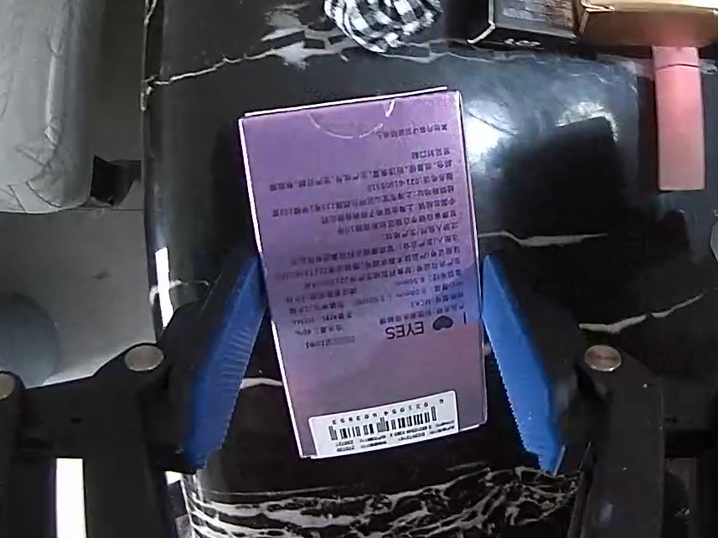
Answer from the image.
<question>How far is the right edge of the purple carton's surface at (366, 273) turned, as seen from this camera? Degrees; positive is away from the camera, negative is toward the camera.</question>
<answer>8</answer>
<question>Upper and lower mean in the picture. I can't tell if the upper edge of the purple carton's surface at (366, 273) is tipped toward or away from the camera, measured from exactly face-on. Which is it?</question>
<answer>toward</answer>
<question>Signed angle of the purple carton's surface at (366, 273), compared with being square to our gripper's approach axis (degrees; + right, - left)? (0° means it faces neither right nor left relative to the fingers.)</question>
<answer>8</answer>
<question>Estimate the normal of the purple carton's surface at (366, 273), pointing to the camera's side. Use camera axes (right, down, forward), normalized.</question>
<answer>(0.13, 0.23, -0.96)</answer>
